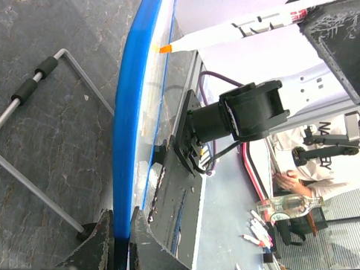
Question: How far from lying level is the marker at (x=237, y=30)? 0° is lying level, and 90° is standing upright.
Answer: 65°.

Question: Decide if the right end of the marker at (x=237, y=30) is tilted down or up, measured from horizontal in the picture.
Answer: Up.

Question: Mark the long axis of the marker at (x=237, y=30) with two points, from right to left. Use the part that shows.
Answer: (x=334, y=3) and (x=159, y=50)

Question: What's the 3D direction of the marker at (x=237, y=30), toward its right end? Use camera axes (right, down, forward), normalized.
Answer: [0.98, -0.21, 0.06]

